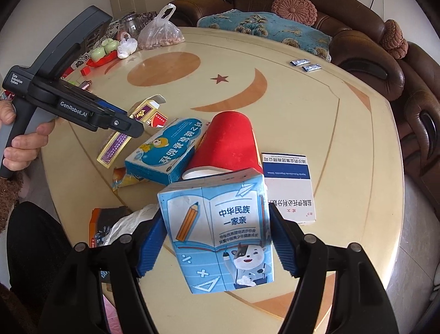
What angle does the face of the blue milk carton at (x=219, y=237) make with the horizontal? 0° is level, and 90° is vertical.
34°
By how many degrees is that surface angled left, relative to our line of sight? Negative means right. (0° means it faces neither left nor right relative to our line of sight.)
1
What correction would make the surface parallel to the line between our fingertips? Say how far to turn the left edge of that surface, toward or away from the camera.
Turn it 2° toward the camera
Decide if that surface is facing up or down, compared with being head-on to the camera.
Down
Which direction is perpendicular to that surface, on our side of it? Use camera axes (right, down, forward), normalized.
(-0.01, 0.07, -1.00)
